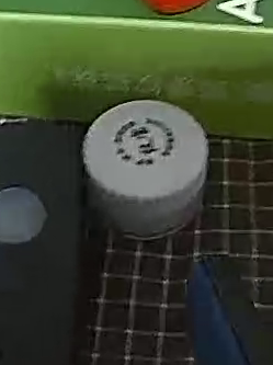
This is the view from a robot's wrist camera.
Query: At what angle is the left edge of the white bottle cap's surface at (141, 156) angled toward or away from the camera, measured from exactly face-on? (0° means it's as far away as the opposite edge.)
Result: away from the camera by 3 deg
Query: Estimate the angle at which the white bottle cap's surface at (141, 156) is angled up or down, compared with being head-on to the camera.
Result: up by 33 deg
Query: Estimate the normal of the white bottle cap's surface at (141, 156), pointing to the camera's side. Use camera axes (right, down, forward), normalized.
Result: [-0.05, -0.51, -0.86]
